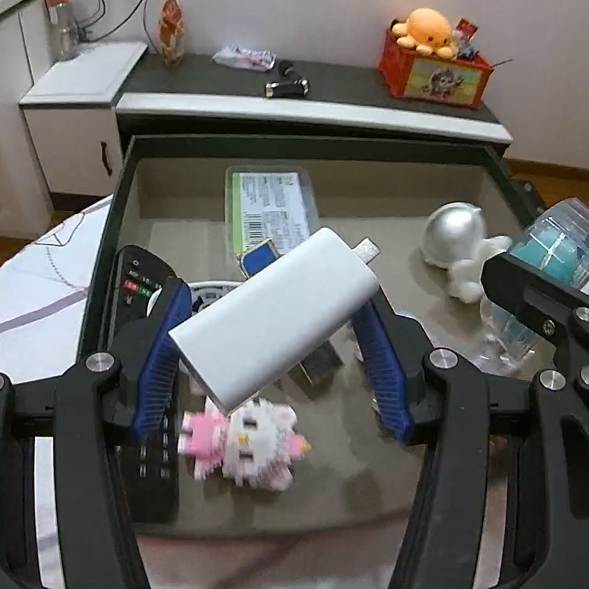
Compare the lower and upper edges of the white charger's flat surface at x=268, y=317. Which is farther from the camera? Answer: upper
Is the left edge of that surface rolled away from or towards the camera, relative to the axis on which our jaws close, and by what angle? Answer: towards by 6 degrees
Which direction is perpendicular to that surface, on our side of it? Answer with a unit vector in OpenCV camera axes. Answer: (0.18, -0.32, -0.93)
